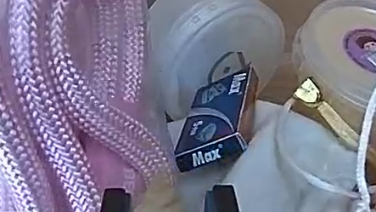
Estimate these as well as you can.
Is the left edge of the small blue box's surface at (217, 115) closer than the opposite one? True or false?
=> False
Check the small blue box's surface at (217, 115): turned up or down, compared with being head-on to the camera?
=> Up
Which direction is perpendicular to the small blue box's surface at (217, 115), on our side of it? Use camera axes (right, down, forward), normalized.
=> x=-0.51, y=-0.75, z=-0.42
